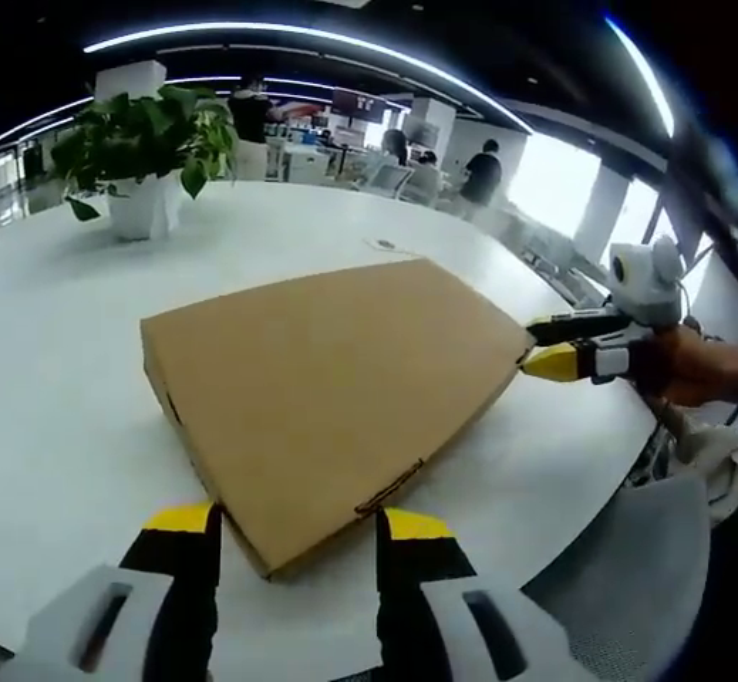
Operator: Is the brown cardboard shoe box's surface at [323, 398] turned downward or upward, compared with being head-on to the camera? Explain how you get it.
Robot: Normal (right, down, forward): [0.30, -0.74, -0.61]
Result: up
